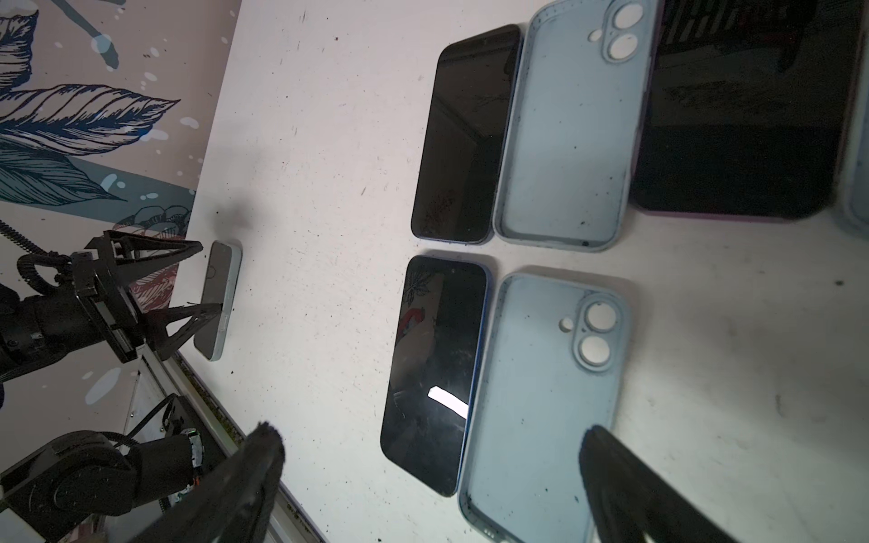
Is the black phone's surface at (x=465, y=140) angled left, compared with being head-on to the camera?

Yes.

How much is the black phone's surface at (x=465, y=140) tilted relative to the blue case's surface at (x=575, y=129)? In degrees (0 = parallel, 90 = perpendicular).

1°.

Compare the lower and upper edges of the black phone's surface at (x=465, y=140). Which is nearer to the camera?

Lower.

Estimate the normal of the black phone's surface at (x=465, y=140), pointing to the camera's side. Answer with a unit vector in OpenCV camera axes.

(-0.56, -0.10, -0.82)

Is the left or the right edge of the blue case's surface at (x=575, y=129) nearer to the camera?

Right.

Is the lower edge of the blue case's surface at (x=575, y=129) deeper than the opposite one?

No.

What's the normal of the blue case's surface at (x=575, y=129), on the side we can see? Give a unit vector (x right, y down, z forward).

(-0.56, -0.12, -0.82)

